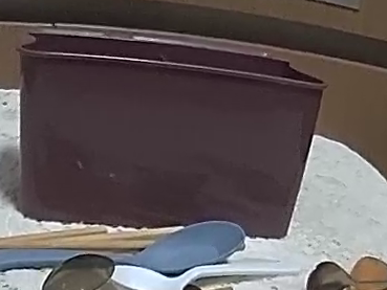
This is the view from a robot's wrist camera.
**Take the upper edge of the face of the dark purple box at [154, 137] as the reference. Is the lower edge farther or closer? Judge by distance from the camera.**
Farther

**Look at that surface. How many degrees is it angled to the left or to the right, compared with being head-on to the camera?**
Right by 10 degrees

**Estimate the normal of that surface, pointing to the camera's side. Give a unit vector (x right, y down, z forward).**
[0.21, 0.34, -0.92]

